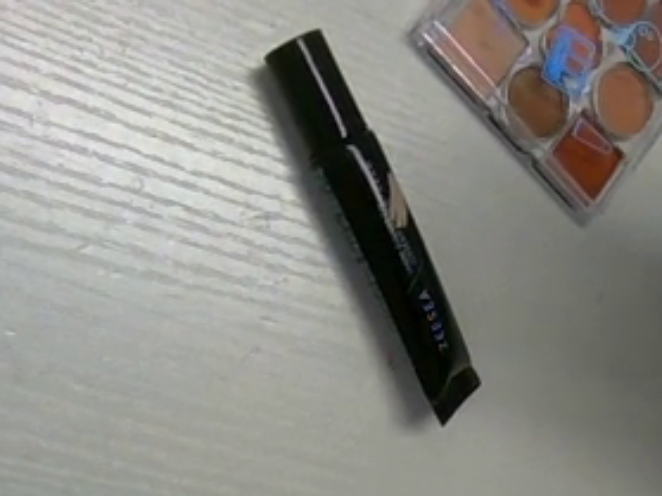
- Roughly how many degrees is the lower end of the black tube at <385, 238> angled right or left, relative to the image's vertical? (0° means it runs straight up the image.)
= right by 26°
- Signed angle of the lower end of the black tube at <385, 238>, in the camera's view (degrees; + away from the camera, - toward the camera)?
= 2
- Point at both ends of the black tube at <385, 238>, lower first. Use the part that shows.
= <468, 411> and <290, 41>
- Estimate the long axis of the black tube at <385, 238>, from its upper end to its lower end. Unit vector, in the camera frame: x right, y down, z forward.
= x=0.45, y=0.89, z=0.02
